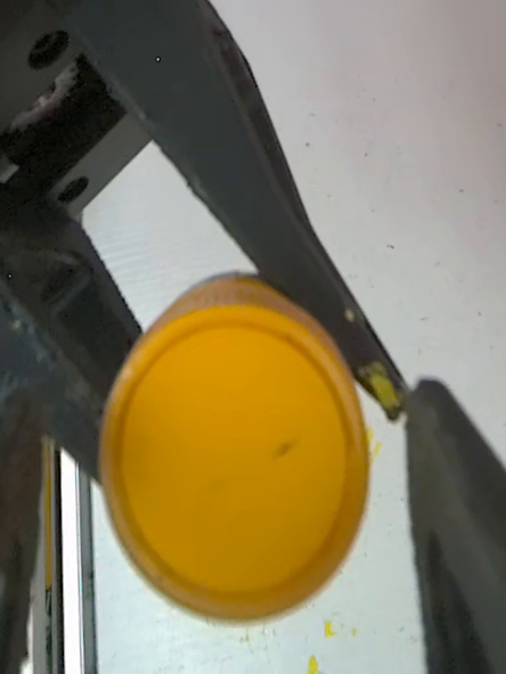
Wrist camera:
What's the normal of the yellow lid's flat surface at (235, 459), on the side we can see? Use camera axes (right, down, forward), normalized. (-0.10, 0.12, -0.99)
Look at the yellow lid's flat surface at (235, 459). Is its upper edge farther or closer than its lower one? Closer
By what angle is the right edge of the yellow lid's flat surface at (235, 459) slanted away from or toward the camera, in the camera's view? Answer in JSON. {"direction": "toward", "degrees": 7}
